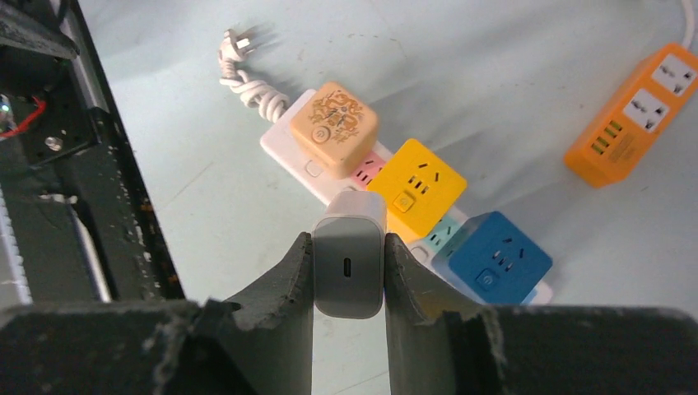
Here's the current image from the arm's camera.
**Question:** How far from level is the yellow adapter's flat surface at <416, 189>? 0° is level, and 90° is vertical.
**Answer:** 3°

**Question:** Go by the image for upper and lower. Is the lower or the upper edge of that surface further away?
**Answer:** upper

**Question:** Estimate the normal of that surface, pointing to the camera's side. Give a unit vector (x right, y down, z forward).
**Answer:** [0.02, -0.21, -0.98]

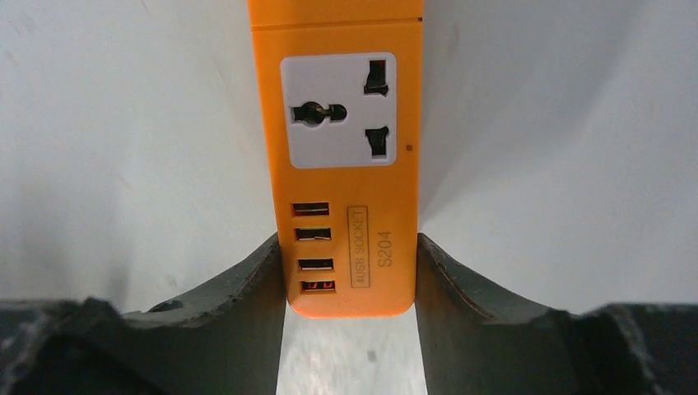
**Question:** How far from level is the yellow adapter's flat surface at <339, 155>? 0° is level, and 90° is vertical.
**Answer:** 1°

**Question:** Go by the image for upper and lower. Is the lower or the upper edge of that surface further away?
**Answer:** lower

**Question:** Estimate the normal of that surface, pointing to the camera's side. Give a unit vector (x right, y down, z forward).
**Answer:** [-0.03, 0.38, -0.92]

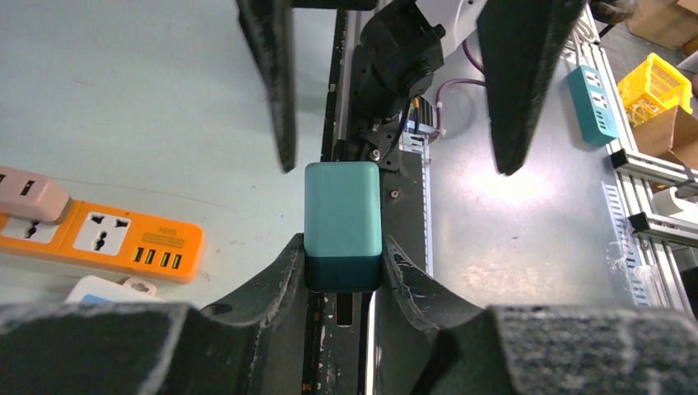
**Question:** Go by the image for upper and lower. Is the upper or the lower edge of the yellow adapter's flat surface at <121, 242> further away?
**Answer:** upper

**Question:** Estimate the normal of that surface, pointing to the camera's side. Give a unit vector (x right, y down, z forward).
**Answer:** [0.32, -0.39, -0.86]

